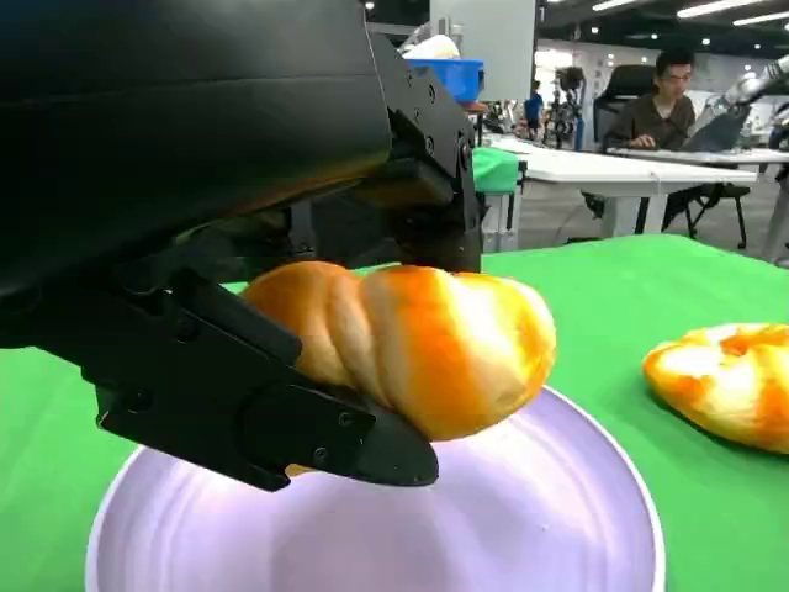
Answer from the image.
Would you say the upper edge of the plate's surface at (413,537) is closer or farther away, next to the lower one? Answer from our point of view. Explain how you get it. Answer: Normal (right, down, forward): (0.00, -0.95, -0.33)
Result: Farther away
